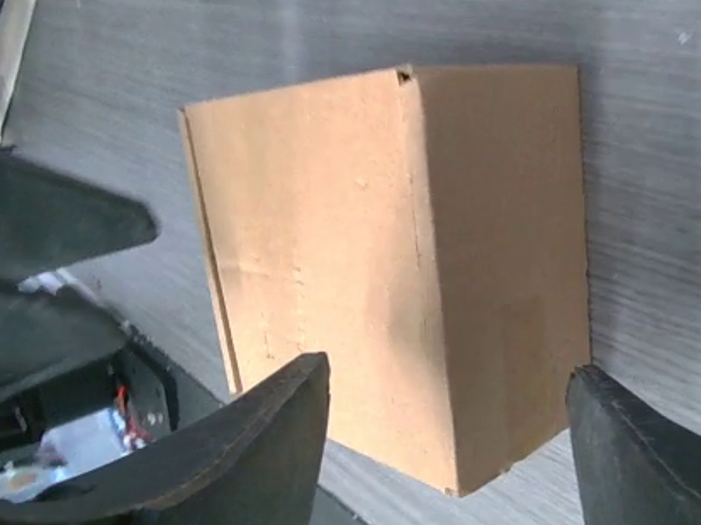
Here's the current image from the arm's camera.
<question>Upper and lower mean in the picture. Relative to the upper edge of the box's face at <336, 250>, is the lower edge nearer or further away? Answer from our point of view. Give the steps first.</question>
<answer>Normal (right, down, forward): (-0.77, 0.24, -0.59)
Result: further away</answer>
